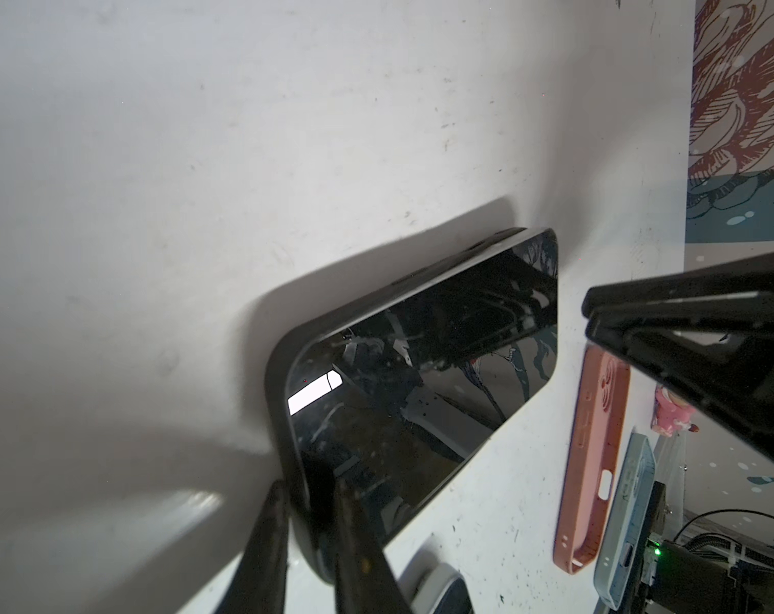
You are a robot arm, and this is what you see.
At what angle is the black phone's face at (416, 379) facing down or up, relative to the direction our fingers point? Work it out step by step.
Normal (right, down, forward): (0.68, 0.09, -0.73)
Fingers: (-0.21, -0.47, 0.86)
Result: 22° up

